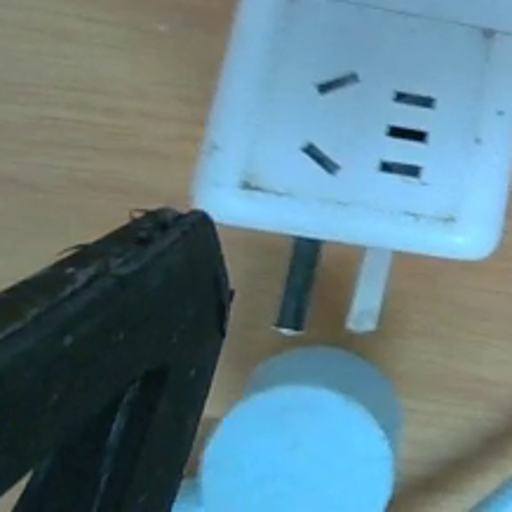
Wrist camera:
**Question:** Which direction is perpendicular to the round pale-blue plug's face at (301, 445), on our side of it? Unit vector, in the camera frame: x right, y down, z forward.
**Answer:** [-0.22, 0.32, -0.92]

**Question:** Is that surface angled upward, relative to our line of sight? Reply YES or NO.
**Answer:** NO

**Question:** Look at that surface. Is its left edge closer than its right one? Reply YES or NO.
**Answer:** NO

